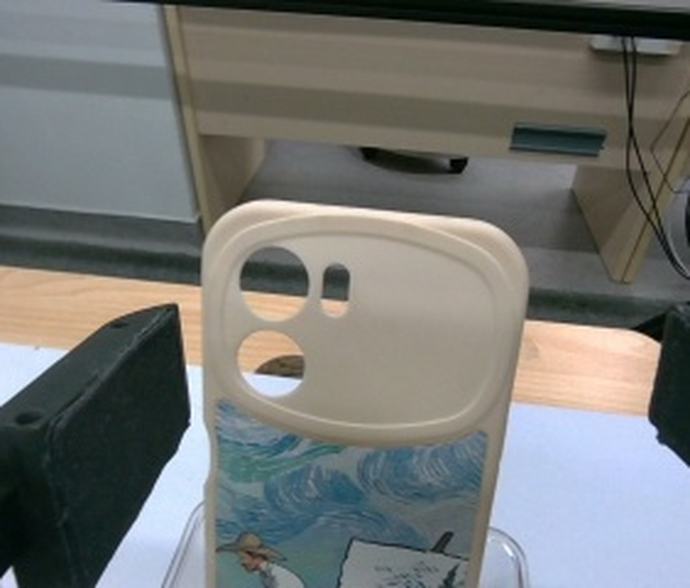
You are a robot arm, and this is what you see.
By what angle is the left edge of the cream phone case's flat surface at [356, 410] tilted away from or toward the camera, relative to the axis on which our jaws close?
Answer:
6° away from the camera
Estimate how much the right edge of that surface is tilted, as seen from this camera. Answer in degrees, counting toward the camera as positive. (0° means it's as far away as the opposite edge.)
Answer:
8
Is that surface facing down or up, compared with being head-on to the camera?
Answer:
down
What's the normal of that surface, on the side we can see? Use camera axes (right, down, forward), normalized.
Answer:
[-0.14, 0.23, -0.96]
